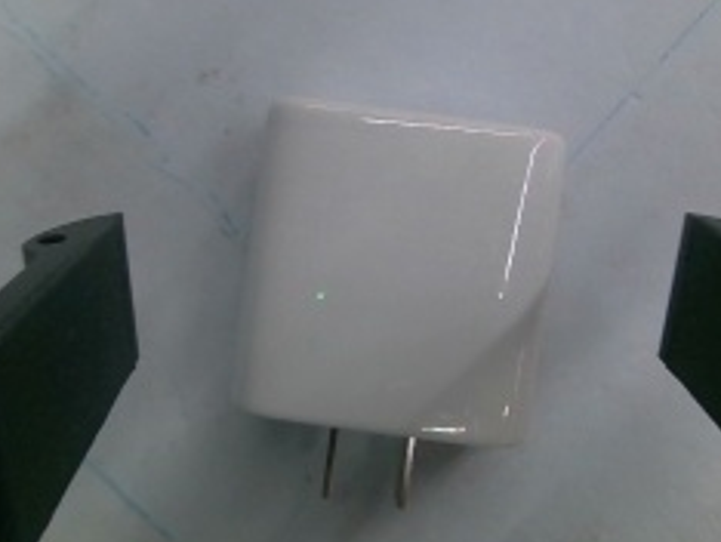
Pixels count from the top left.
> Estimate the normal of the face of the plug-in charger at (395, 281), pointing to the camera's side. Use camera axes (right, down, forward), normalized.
[0.01, 0.03, -1.00]
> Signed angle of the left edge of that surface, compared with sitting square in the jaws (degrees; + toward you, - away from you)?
-1
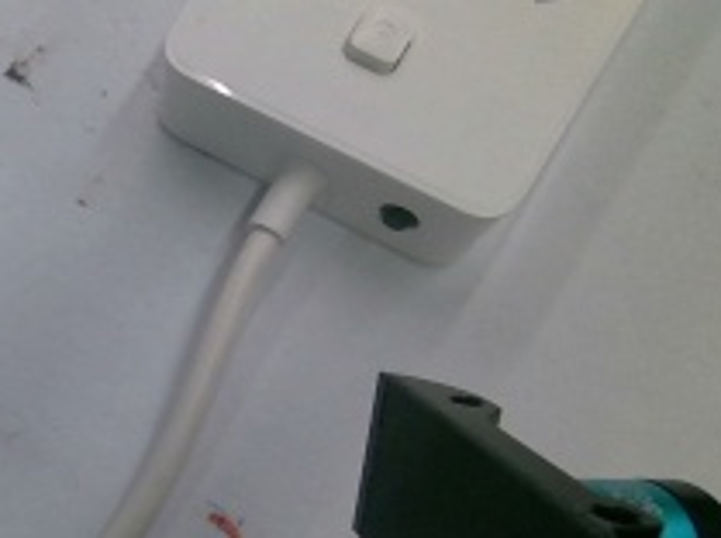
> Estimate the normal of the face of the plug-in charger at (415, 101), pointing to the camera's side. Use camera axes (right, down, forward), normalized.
[0.25, -0.32, -0.91]
